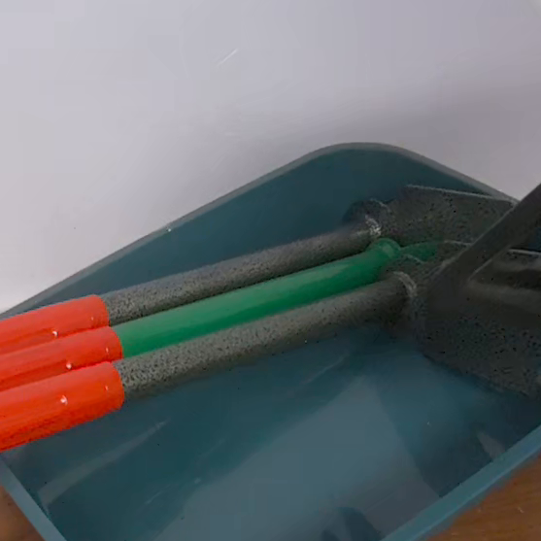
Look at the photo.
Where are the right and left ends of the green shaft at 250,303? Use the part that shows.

401,258 and 116,343

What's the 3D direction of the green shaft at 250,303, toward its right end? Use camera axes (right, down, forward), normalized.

[0.70, -0.14, 0.70]

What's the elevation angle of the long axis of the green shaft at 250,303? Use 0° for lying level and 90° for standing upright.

12 degrees

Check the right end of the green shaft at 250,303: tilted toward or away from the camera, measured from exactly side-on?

away

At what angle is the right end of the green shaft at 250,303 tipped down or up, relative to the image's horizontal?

17 degrees up

